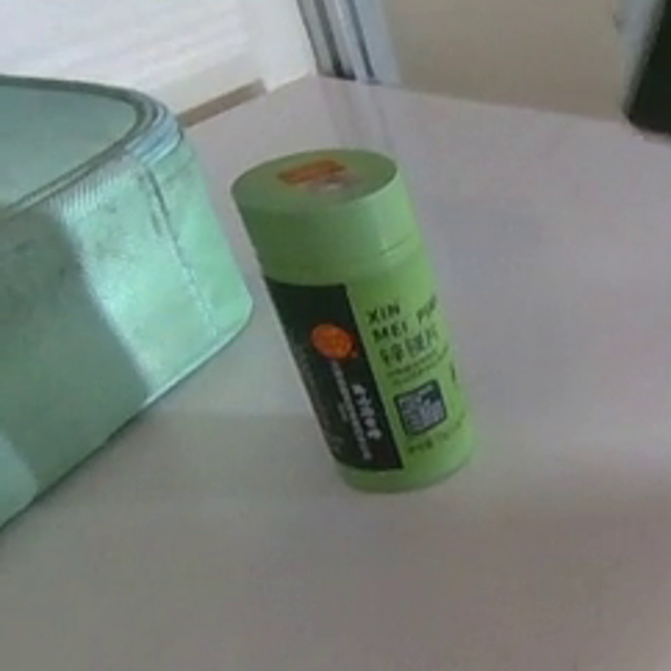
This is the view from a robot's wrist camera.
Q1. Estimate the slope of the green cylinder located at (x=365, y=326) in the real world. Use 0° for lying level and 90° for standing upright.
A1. 89°

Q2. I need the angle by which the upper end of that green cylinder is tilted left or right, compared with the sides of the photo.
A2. Left by 18°

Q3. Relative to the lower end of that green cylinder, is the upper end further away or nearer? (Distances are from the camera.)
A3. Nearer

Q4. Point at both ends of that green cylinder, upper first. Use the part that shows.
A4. (x=310, y=151) and (x=416, y=486)

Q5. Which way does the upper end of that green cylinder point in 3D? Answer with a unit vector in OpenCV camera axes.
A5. (-0.24, -0.87, -0.44)

